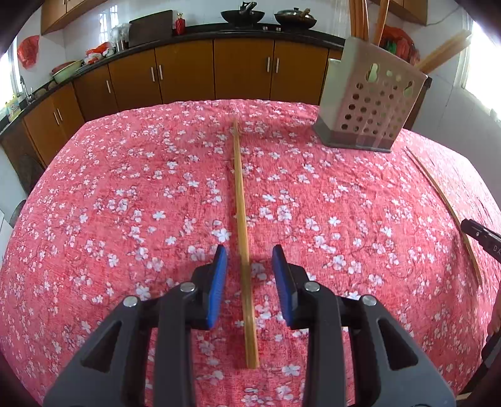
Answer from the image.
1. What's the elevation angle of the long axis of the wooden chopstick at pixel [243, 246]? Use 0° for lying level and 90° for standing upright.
0 degrees
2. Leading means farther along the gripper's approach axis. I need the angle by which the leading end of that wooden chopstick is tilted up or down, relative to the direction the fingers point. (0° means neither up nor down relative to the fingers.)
36 degrees up
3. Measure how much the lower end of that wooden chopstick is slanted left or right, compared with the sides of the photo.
4 degrees right
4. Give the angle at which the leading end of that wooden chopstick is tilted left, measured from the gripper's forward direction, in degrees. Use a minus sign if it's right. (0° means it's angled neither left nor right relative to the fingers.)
6
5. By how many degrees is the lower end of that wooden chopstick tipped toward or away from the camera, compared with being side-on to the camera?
42 degrees toward
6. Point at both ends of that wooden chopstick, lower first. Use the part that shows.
[254, 368] and [235, 120]
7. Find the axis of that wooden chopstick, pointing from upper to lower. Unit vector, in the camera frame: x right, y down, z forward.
(0.09, 0.78, -0.62)
